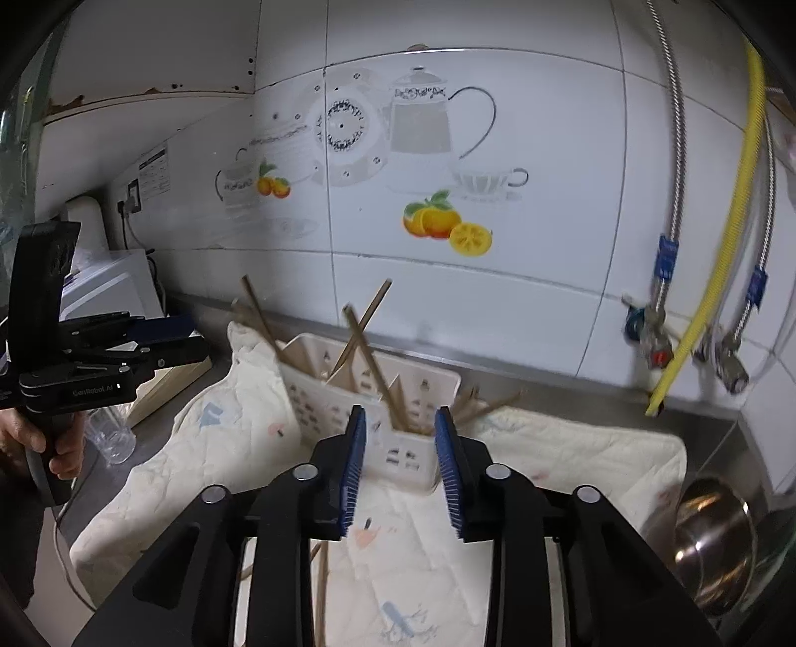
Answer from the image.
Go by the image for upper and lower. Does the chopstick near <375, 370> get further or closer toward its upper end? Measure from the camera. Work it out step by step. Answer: Ends: upper <344, 305>; lower <406, 434>
Axis, lower to upper (right, down, forward): (-0.29, -0.78, -0.56)
Result: Closer
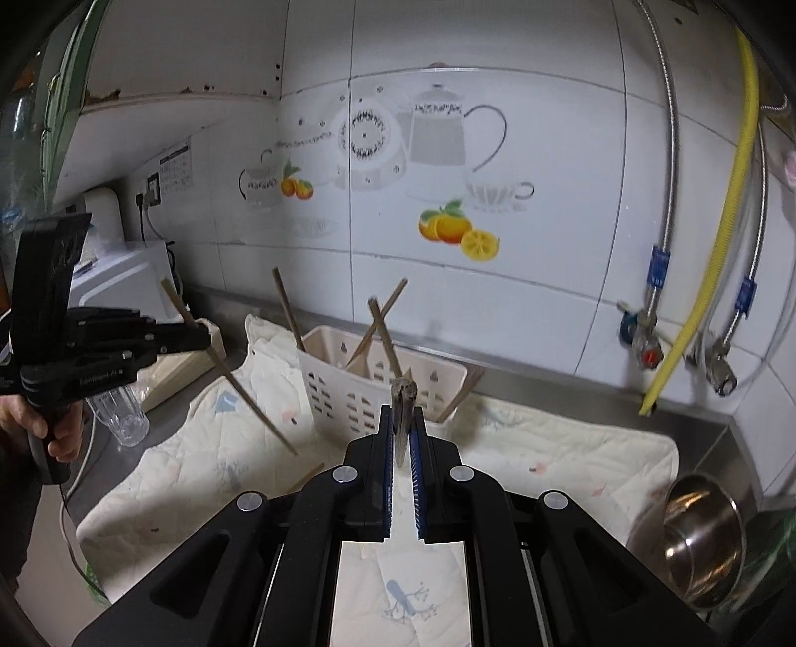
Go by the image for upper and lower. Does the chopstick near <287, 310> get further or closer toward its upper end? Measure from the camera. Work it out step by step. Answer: Ends: upper <273, 267>; lower <303, 352>
Axis, lower to upper (right, down, forward): (-0.11, -0.81, -0.58)
Result: Closer
